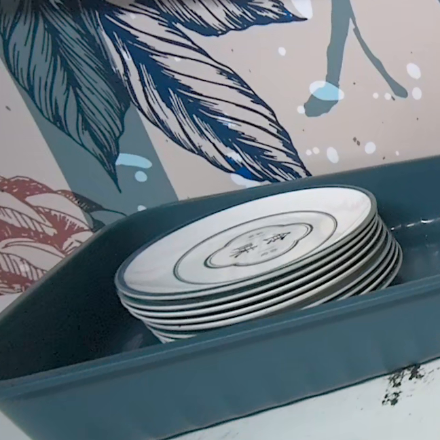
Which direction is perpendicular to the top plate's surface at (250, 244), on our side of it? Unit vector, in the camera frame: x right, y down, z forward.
x=-0.35, y=-0.89, z=-0.29
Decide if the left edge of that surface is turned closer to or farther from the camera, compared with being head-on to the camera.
Farther from the camera
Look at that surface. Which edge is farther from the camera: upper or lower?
The upper edge
